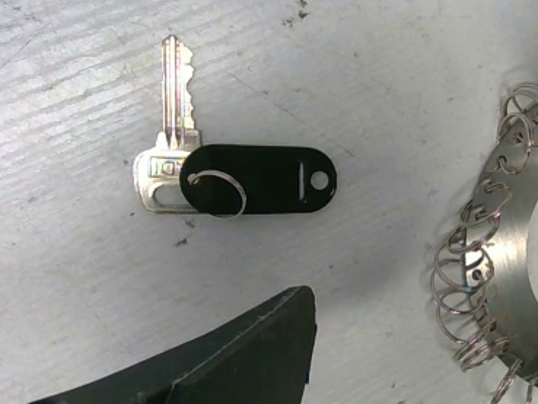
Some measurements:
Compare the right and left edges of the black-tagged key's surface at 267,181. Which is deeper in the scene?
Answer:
the right edge
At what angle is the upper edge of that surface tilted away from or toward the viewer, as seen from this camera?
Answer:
toward the viewer by 3°
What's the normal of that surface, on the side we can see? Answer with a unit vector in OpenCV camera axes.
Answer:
[0.20, 0.09, -0.98]
